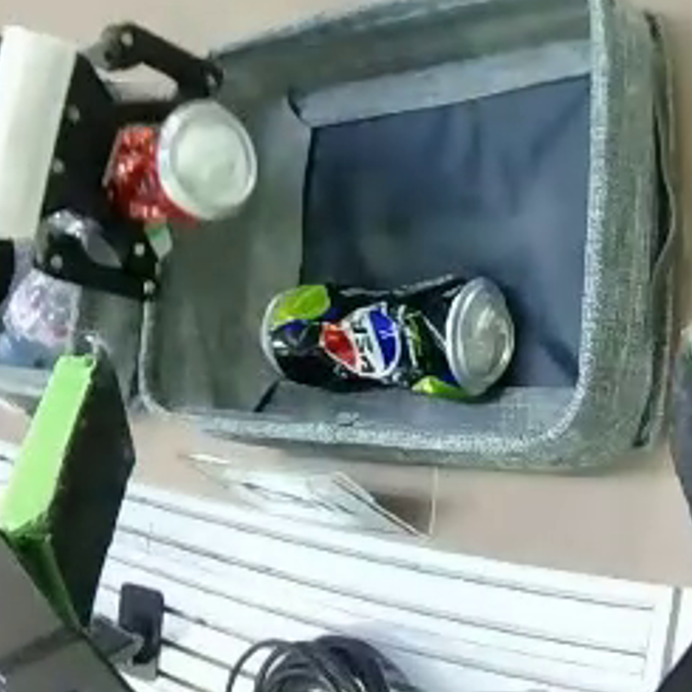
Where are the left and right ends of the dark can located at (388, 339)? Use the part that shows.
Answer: (263, 344) and (513, 331)
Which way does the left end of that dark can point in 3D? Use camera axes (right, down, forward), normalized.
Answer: [-0.81, 0.04, 0.58]
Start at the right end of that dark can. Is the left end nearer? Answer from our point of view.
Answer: No.
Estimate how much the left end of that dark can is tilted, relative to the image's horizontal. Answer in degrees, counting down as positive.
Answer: 3
